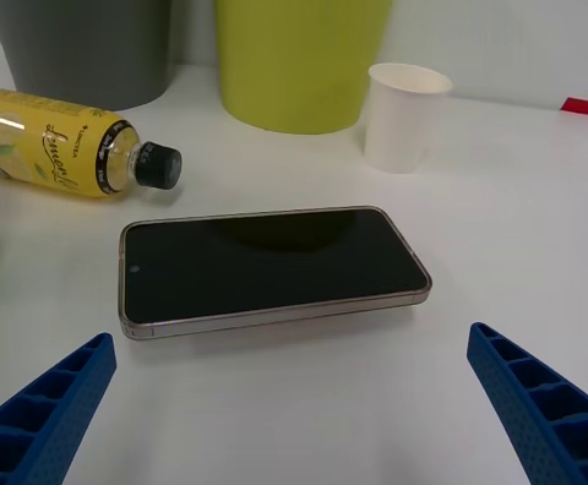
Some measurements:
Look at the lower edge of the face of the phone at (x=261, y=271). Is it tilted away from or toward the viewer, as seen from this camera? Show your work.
Normal (right, down, forward): [0.12, -0.77, -0.63]
Result: Toward

